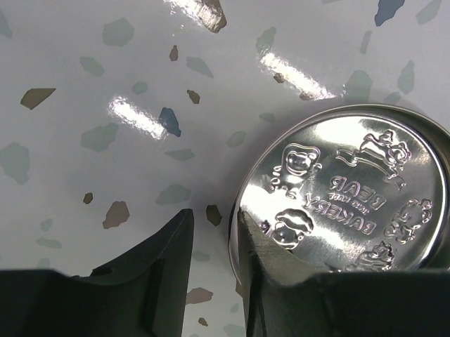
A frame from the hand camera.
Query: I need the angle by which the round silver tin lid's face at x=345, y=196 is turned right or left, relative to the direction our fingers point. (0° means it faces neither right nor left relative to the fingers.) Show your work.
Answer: Normal (right, down, forward): [0.02, 0.31, -0.95]
Fingers: [0.00, -0.74, 0.67]
Result: 2° right
